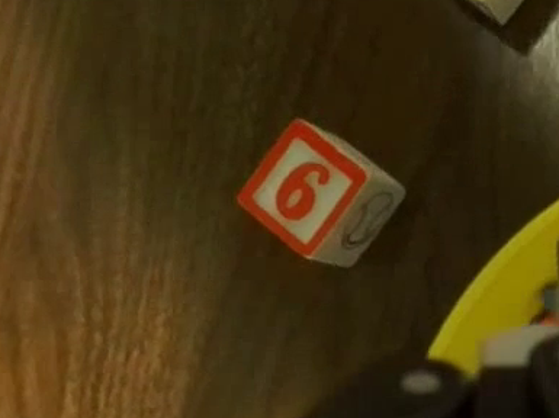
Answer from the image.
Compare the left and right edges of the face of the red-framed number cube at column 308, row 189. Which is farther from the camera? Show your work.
Normal (right, down, forward): (-0.45, -0.13, -0.88)
Result: left
